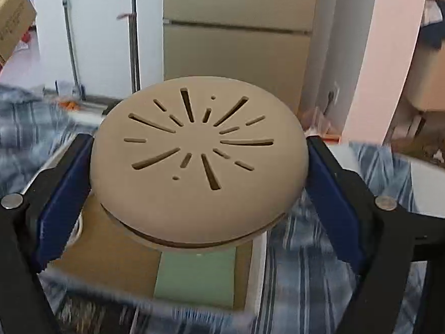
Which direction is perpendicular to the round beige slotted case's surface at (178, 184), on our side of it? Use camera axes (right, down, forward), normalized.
x=0.03, y=-0.62, z=-0.79
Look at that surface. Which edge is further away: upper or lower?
upper
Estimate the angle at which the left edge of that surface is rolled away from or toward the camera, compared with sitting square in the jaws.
2° away
